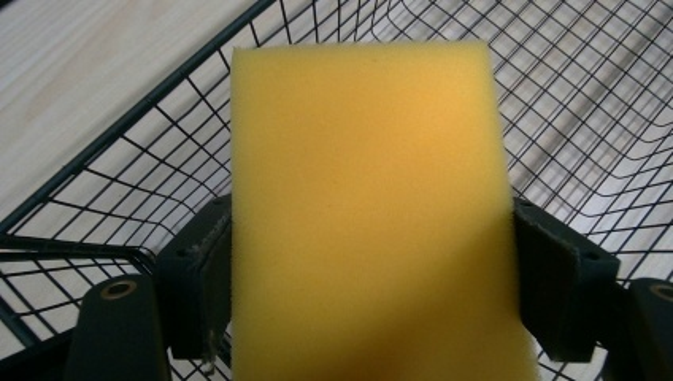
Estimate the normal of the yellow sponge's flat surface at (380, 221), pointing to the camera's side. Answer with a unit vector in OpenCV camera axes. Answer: [0.05, -0.12, -0.99]
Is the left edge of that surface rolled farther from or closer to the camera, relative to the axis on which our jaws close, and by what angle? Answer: 3 degrees closer
